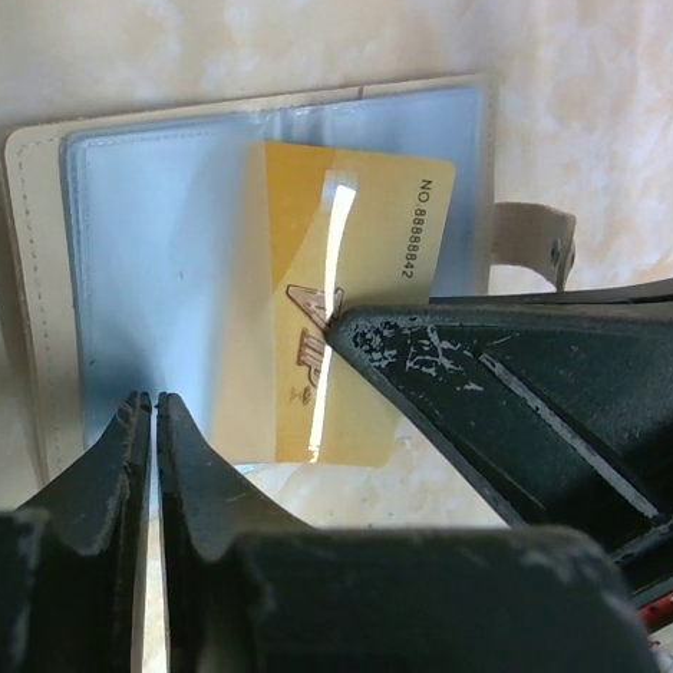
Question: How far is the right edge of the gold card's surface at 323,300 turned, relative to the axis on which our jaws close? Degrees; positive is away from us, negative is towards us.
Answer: -1

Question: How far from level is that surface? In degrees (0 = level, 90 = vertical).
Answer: 29 deg

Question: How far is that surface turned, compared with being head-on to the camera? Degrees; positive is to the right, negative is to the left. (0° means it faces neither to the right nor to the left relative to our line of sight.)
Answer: 15

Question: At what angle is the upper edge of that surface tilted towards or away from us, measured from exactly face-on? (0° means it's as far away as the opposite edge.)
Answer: towards by 16 deg

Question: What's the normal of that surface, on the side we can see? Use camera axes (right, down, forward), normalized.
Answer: [0.26, 0.32, -0.91]

